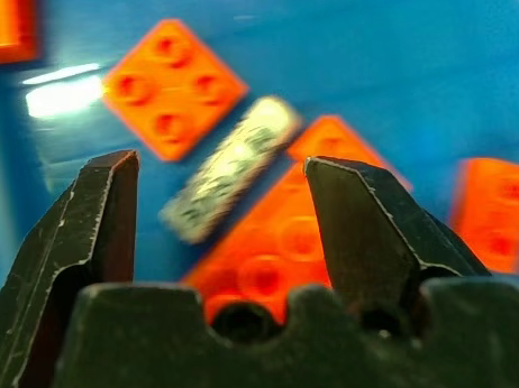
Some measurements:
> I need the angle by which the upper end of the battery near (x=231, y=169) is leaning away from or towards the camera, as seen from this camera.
away from the camera by 4°
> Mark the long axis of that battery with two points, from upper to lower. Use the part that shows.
(x=286, y=103) and (x=176, y=234)
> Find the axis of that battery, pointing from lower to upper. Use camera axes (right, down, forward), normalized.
x=0.64, y=-0.77, z=0.07
